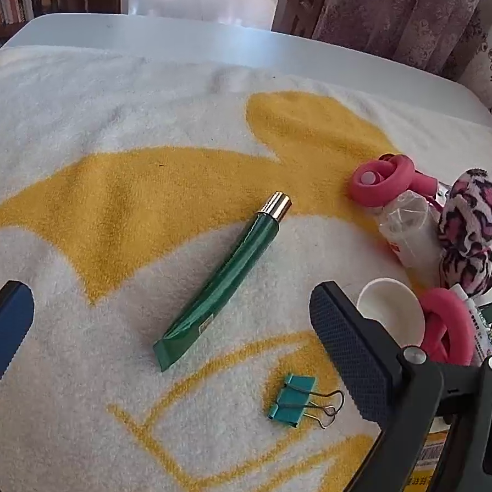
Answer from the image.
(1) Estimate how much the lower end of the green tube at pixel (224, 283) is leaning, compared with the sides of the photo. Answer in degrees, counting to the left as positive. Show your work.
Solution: Ends: lower (156, 366); upper (286, 195)
Result: 37
